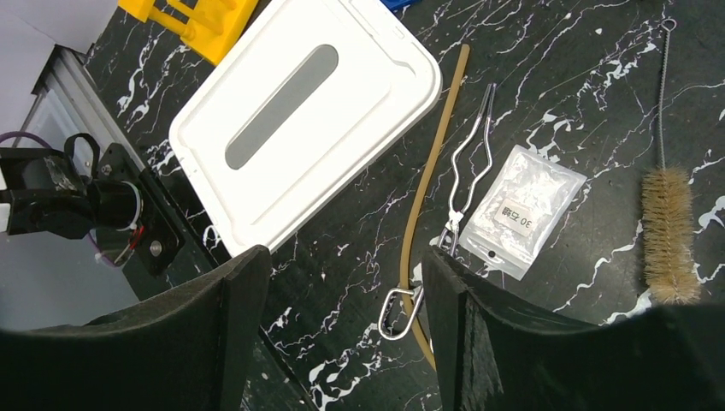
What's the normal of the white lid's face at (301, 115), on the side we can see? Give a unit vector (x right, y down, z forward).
[-0.39, -0.05, -0.92]
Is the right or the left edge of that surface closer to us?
The right edge
